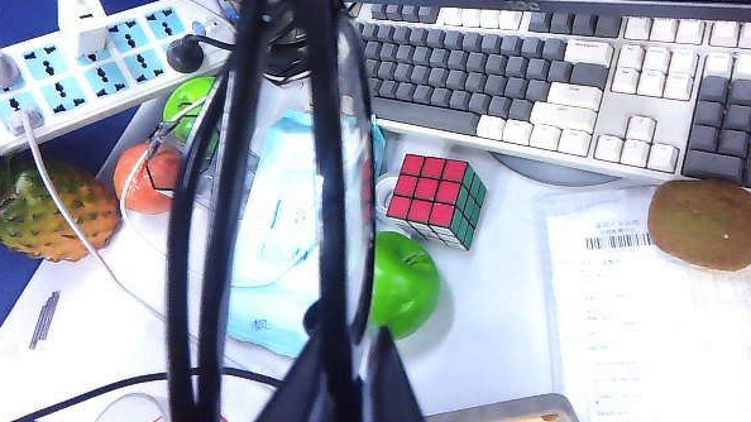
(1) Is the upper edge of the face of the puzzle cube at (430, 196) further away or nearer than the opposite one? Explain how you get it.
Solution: Normal (right, down, forward): [-0.42, -0.35, -0.84]
Result: Further away.
